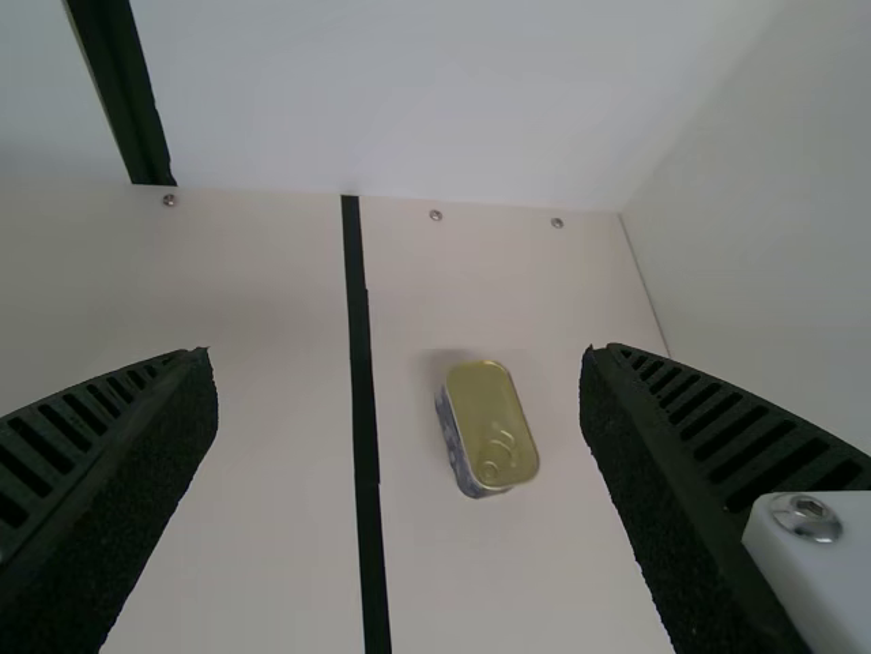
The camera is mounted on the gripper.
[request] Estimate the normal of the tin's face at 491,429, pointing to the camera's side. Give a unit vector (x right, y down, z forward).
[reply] (0.20, -0.47, -0.86)
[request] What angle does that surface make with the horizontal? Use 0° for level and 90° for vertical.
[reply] 2°.
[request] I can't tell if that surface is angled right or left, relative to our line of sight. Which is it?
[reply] Right.
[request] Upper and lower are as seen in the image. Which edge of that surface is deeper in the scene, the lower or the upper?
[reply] The upper edge.
